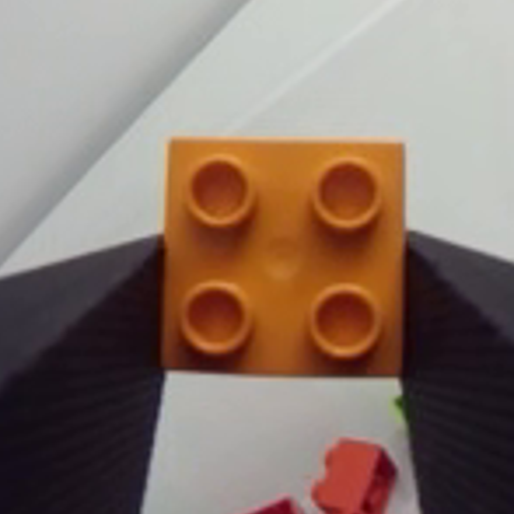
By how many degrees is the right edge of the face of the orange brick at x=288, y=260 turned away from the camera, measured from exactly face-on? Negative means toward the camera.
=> -1
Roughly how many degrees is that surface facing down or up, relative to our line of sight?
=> 3° up
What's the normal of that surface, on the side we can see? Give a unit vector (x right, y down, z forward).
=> (-0.06, -0.06, -1.00)
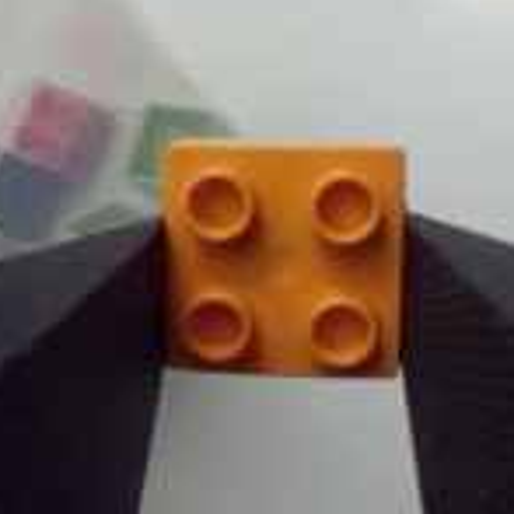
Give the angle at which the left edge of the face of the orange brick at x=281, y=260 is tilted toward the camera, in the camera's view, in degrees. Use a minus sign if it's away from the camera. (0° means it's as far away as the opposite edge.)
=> -2
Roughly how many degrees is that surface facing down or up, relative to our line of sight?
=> 8° down
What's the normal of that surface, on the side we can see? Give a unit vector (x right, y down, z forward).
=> (-0.06, 0.13, -0.99)
